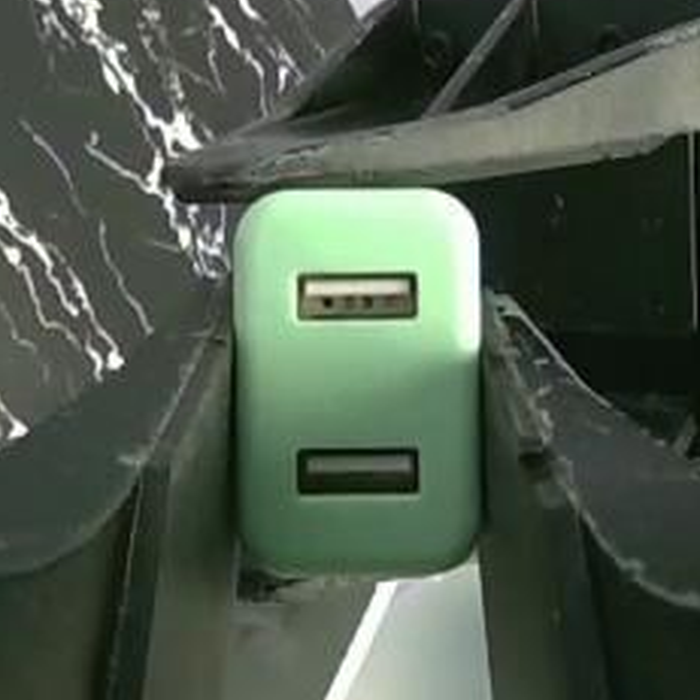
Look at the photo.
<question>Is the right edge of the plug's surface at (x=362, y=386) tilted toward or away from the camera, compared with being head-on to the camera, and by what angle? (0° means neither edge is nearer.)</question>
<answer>2° toward</answer>
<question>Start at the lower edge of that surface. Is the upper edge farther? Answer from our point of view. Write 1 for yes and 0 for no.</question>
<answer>0</answer>
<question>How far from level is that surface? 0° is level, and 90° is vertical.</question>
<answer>60°</answer>
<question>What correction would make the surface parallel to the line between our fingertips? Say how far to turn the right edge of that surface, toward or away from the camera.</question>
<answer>Turn it 1° away from the camera</answer>
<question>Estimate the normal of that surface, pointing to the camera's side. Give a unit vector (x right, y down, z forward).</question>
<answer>x=-0.04, y=0.11, z=-0.99</answer>
